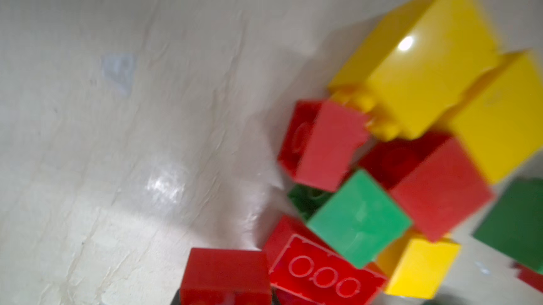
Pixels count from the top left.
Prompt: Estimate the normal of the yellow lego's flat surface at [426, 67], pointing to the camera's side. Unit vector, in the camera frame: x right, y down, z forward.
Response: (0.20, 0.21, -0.96)

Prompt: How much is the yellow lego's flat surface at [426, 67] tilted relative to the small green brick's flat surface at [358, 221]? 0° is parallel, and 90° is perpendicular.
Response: 1 degree

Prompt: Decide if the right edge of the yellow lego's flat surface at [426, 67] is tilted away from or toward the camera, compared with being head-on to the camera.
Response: away from the camera

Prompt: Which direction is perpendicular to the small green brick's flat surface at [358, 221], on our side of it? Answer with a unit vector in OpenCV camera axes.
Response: (0.22, 0.20, -0.96)

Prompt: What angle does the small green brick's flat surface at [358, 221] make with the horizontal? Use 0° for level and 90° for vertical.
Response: 1 degree

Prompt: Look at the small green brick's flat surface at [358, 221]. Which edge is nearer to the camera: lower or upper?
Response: the upper edge

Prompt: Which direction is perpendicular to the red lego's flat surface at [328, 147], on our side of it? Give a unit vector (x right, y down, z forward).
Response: (0.18, 0.17, -0.97)

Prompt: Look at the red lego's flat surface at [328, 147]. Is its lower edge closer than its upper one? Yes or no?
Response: no

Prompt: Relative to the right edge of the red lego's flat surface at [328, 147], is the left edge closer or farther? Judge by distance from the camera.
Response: closer

